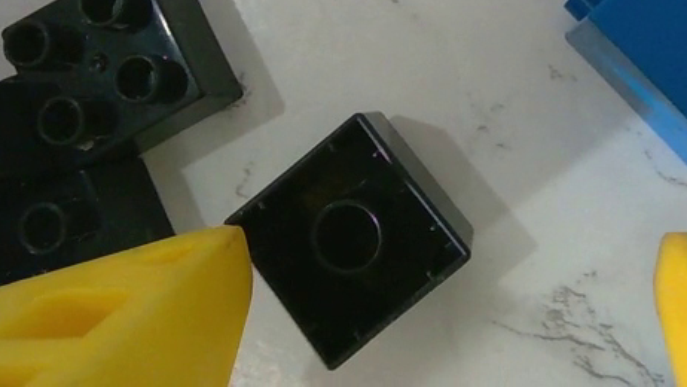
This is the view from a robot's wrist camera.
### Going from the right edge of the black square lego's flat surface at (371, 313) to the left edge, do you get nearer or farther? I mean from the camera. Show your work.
Normal (right, down, forward): [-0.21, 0.16, -0.96]
Result: farther

